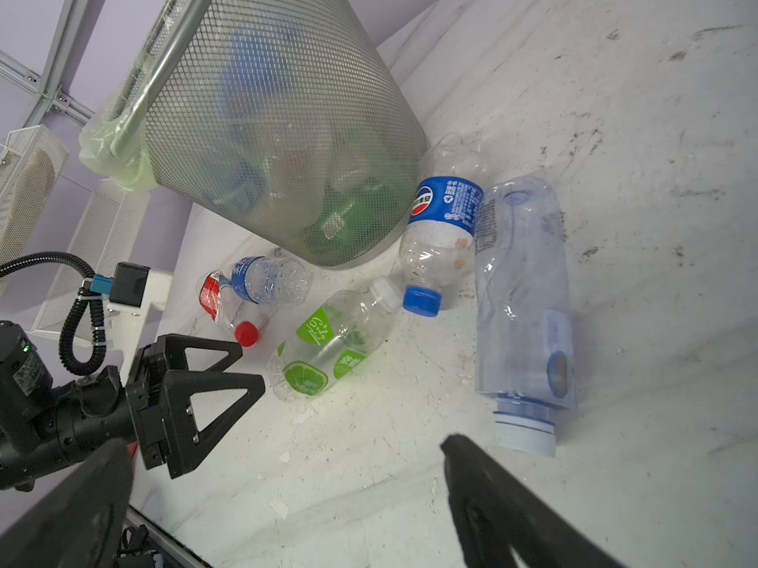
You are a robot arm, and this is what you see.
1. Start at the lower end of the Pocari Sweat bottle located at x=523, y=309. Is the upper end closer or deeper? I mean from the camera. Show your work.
Ends: upper x=517, y=177; lower x=529, y=452
Axis, lower to upper (right, down, forward): (0.11, -0.93, 0.34)
Result: Deeper.
